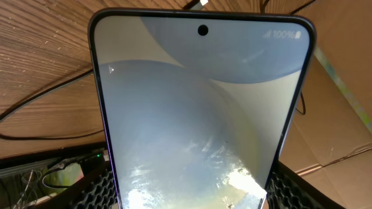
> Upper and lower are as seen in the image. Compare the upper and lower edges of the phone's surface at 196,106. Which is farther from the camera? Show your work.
Normal (right, down, forward): [-0.06, 0.42, -0.90]
Result: The lower edge
